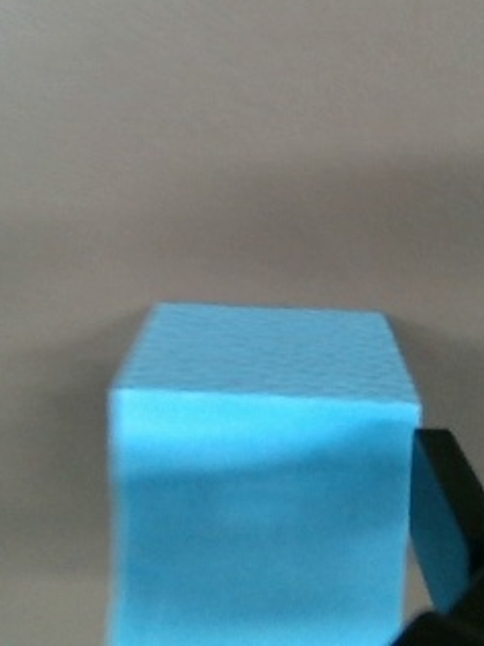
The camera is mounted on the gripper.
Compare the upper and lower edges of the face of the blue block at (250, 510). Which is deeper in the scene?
The lower edge
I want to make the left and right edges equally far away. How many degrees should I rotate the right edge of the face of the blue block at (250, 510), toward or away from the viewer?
Turn it 2° away from the viewer
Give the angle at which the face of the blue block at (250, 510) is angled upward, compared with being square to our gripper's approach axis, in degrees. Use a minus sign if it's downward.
0
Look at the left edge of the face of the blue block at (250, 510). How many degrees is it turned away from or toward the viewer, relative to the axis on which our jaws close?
3° away from the viewer
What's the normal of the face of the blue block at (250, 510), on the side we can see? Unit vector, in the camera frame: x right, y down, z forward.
[-0.04, 0.32, -0.95]
